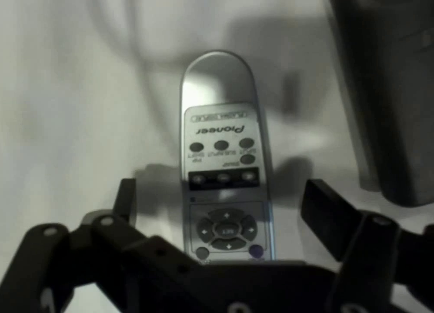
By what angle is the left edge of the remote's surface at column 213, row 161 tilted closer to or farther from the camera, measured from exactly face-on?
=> 4° closer.
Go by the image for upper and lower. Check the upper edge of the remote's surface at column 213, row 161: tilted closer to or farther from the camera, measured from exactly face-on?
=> Closer.
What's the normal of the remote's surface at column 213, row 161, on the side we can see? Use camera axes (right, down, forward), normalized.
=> x=0.07, y=0.18, z=-0.98
